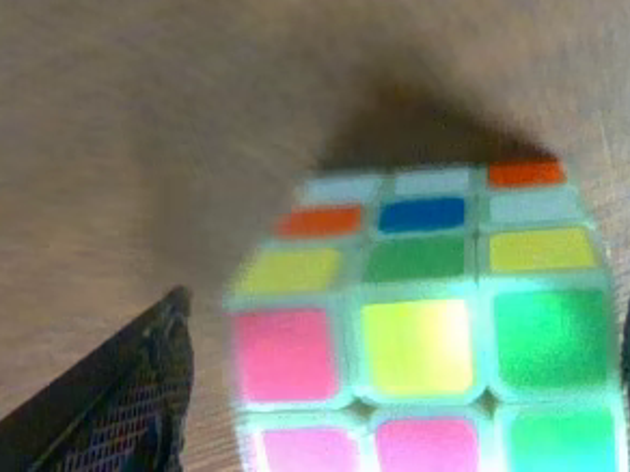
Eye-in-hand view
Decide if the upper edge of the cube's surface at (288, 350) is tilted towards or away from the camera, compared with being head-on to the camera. Towards
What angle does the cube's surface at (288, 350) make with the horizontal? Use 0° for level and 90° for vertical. 11°
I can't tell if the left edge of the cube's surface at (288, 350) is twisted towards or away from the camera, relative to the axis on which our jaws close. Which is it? Away
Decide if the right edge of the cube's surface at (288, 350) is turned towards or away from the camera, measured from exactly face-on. Towards
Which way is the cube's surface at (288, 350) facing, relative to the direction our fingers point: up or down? Up
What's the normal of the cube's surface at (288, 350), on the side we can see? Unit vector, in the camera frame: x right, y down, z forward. x=-0.31, y=0.20, z=-0.93
